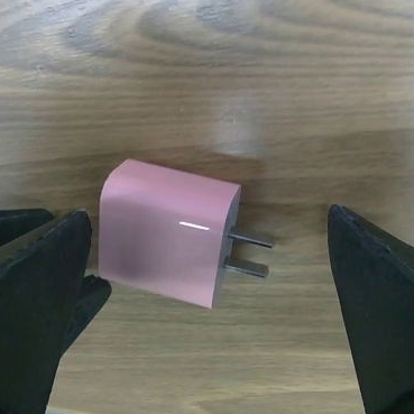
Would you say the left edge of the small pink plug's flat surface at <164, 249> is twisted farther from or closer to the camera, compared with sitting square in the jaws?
farther from the camera
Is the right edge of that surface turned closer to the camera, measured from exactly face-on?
yes
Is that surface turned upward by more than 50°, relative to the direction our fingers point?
no
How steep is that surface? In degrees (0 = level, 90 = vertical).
2°
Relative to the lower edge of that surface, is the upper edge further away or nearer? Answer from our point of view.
nearer
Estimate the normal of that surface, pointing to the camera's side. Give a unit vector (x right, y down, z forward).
[-0.27, 0.43, -0.86]
